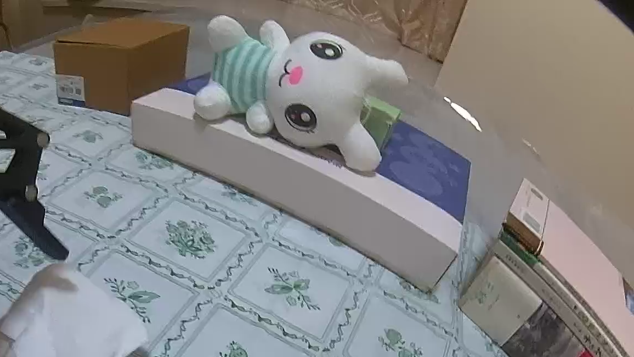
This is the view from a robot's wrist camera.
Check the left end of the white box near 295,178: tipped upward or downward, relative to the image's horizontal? up
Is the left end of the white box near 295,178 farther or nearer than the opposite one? farther
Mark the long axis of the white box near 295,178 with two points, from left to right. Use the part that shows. 127,118 and 451,264
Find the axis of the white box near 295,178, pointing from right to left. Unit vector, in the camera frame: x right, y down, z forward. x=-0.90, y=-0.41, z=0.17
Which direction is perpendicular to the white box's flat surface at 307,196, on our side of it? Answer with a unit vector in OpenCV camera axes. x=-0.31, y=0.25, z=-0.92
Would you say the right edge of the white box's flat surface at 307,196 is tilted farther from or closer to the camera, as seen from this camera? closer
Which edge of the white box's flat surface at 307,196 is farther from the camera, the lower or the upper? lower
